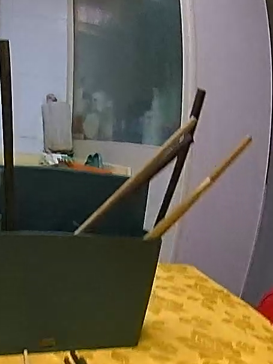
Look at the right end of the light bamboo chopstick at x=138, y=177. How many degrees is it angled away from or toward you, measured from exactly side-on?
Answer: 2 deg away
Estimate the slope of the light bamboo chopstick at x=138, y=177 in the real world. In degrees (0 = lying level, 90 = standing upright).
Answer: 52 deg
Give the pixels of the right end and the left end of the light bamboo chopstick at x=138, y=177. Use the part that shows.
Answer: x=198, y=121 and x=76, y=235
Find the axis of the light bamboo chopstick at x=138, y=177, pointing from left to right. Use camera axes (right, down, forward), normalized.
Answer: (0.73, -0.69, 0.02)
